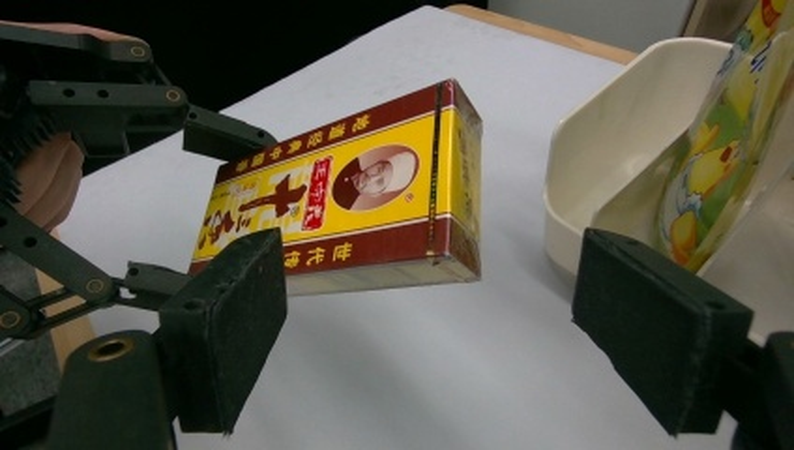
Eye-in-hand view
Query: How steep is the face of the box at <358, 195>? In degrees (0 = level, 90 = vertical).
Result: 28°
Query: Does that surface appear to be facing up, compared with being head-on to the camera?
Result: yes
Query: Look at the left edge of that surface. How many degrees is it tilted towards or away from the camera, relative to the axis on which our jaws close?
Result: 33° away from the camera
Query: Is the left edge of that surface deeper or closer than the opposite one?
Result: deeper
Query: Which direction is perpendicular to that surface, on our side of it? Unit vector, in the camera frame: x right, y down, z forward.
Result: [-0.54, -0.36, -0.76]
